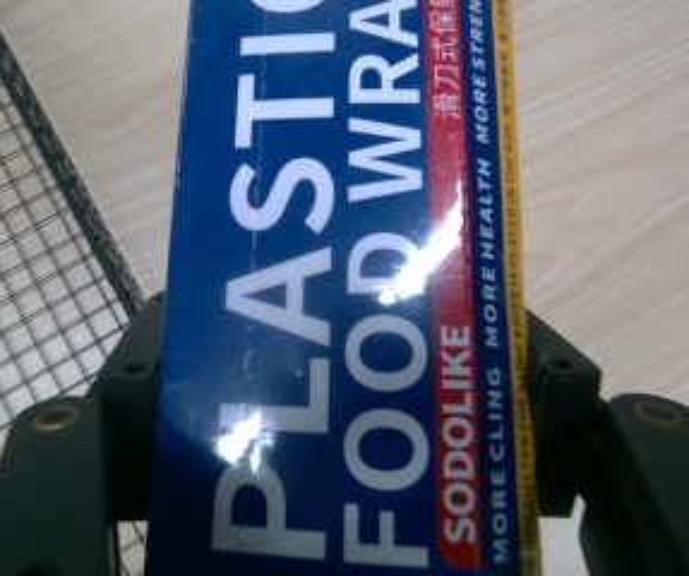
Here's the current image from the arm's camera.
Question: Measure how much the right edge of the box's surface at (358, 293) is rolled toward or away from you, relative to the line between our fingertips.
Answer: 2 degrees toward

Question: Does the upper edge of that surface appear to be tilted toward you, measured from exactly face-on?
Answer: no

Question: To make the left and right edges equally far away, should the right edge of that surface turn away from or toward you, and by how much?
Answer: turn it 7 degrees toward me

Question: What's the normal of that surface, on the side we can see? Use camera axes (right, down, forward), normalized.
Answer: [0.09, -0.21, -0.97]

